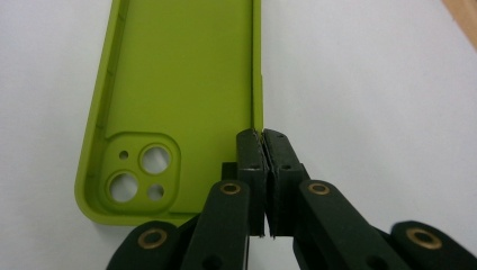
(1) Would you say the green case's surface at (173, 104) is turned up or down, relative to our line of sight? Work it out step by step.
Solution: Normal (right, down, forward): x=0.13, y=-0.26, z=-0.96
Result: Up.
